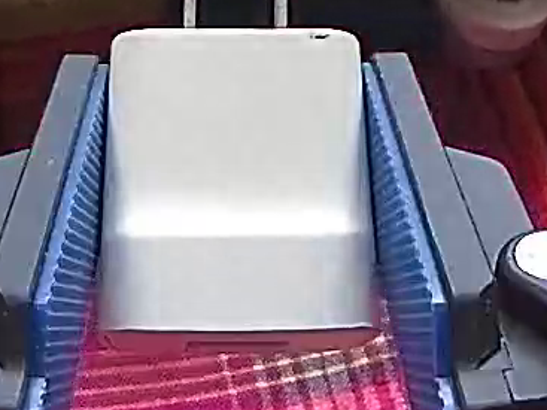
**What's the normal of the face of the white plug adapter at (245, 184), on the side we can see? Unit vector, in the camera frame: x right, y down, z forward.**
x=0.07, y=-0.31, z=-0.95

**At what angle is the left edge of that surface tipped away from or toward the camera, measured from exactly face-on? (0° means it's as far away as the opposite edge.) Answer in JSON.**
{"direction": "toward", "degrees": 3}

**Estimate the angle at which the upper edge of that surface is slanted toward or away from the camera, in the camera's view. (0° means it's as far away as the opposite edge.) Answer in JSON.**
{"direction": "away", "degrees": 19}

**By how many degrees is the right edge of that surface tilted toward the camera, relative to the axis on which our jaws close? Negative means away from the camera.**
-1

